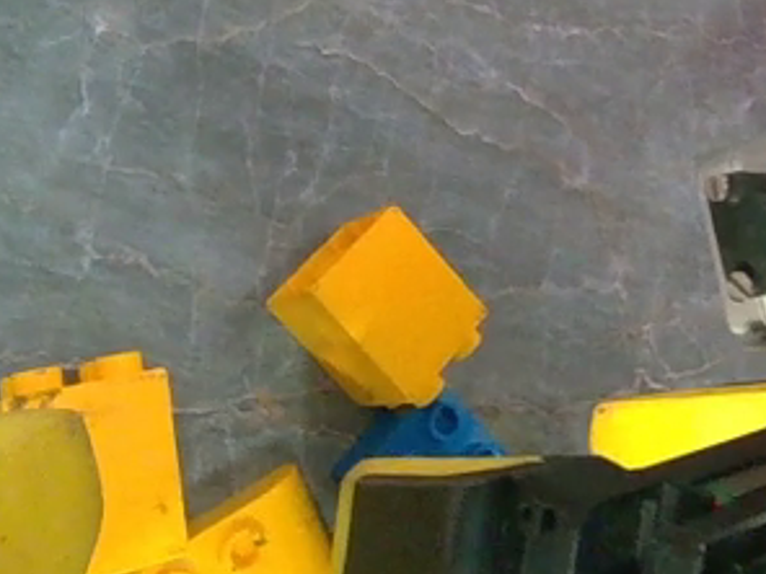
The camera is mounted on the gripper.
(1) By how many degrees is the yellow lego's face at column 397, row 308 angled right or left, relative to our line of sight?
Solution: 27 degrees right
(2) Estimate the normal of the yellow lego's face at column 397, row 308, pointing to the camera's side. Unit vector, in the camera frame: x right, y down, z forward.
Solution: (0.45, -0.10, -0.89)
